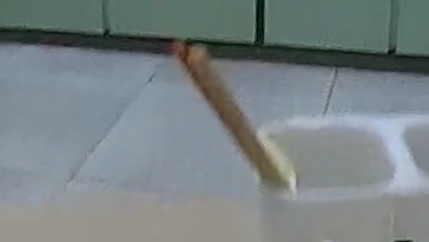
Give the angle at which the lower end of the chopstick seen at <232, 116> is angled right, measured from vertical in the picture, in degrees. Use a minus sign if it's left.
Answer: 35
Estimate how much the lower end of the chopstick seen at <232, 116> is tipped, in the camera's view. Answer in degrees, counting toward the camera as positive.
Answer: -44
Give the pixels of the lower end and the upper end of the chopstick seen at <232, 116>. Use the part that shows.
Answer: <288, 192> and <178, 38>
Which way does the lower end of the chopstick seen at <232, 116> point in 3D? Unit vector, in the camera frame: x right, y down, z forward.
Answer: [0.44, 0.59, 0.67]
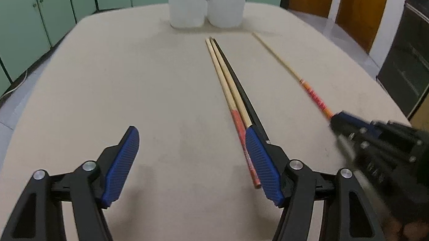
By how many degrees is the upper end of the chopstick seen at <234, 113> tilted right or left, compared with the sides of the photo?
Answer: left by 18 degrees
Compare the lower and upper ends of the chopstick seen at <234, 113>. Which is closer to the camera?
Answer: lower
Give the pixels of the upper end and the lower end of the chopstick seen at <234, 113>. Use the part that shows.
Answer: <208, 38> and <257, 188>
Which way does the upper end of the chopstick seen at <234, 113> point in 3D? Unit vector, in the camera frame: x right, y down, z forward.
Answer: [-0.18, -0.78, 0.59]
